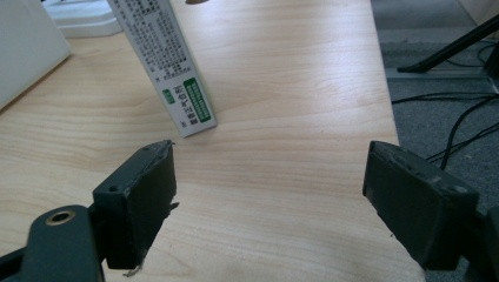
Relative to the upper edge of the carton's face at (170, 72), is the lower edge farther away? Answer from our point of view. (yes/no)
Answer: yes
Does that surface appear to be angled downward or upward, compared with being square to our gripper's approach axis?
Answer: down
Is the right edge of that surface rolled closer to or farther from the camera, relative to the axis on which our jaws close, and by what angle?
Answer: farther by 19 degrees
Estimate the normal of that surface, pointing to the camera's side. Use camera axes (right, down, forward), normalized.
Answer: x=0.33, y=0.63, z=-0.70
